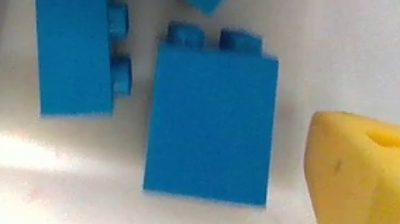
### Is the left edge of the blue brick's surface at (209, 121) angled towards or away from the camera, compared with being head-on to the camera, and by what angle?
towards the camera by 7 deg

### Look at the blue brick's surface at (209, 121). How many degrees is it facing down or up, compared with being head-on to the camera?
down by 13 deg

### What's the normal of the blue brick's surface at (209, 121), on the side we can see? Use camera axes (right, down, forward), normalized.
[0.10, 0.21, -0.97]

